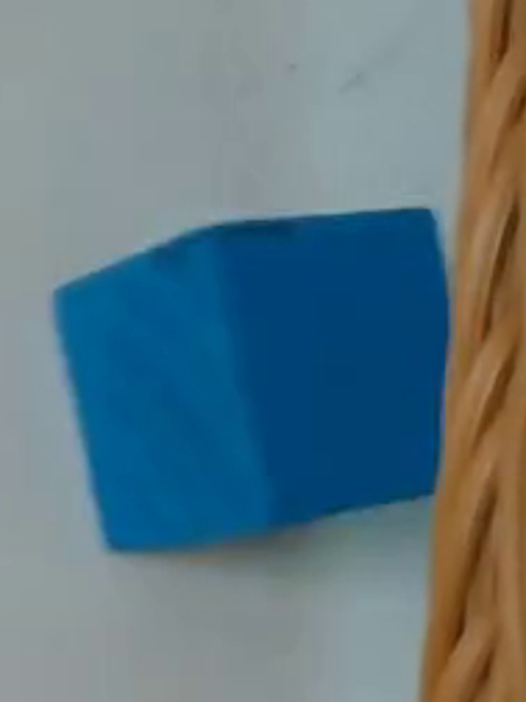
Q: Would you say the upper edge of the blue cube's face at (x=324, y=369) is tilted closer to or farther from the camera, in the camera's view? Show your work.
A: Normal (right, down, forward): [0.60, -0.21, -0.77]
Result: Farther.
